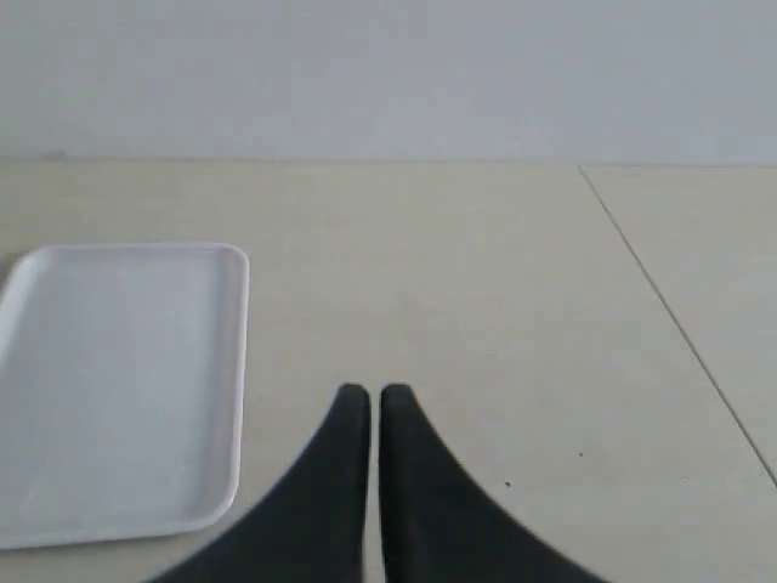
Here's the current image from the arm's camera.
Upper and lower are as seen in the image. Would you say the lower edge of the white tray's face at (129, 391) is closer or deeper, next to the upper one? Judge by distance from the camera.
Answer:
Closer.
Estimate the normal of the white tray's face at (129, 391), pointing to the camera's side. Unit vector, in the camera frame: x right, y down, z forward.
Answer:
x=0.09, y=-0.69, z=-0.72
